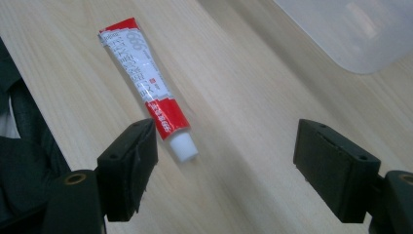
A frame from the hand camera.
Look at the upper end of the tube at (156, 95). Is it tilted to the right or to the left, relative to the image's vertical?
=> To the left
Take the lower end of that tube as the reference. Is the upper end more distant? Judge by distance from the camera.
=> Yes
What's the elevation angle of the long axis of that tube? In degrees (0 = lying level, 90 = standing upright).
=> 5 deg
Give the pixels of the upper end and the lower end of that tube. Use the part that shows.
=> (116, 23) and (190, 158)
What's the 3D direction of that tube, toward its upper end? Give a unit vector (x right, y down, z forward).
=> (-0.50, -0.81, 0.32)
